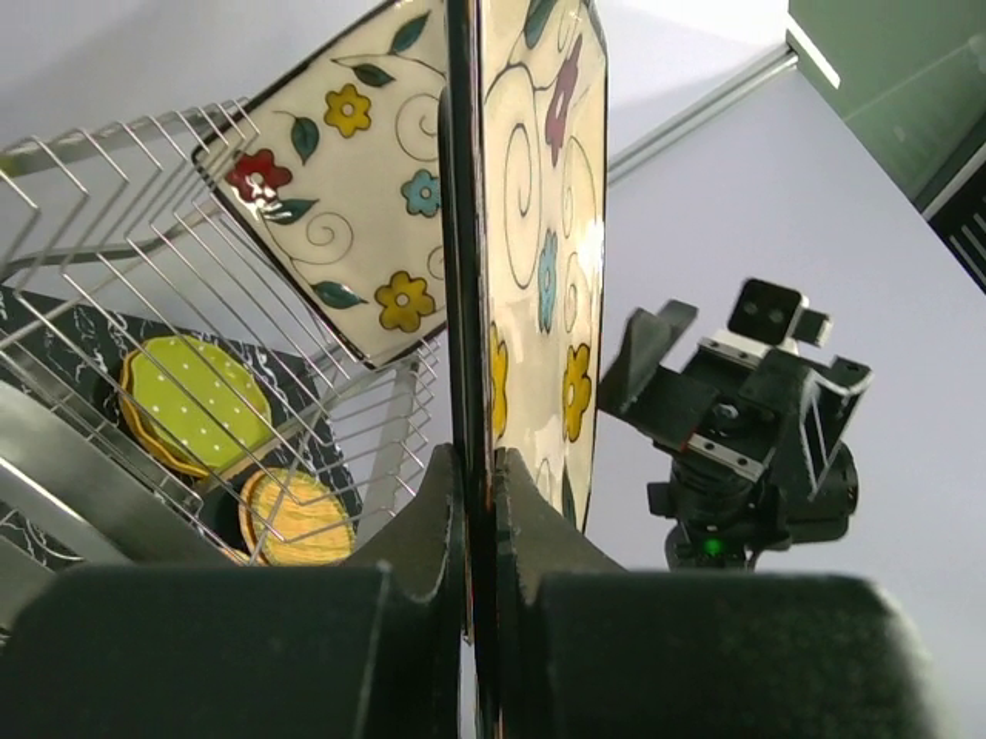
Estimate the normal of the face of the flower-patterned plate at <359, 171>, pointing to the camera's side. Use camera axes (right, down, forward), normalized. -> x=0.14, y=0.40, z=-0.91
